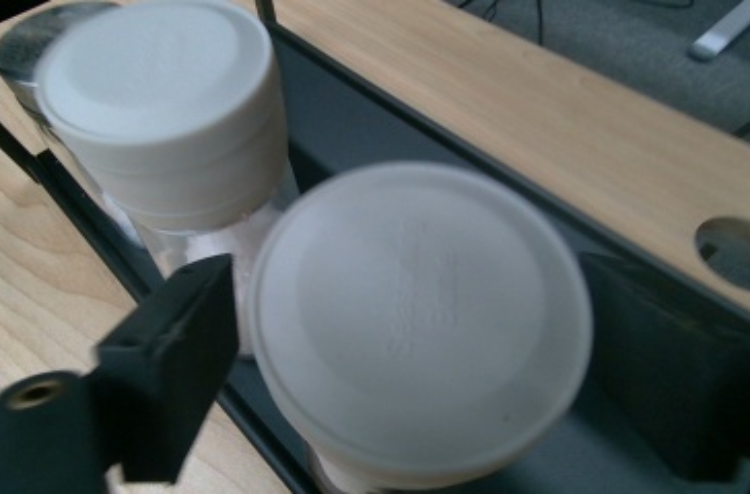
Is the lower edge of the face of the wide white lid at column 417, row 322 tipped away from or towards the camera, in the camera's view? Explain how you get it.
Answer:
Normal (right, down, forward): x=0.01, y=-0.50, z=-0.87
Result: towards the camera
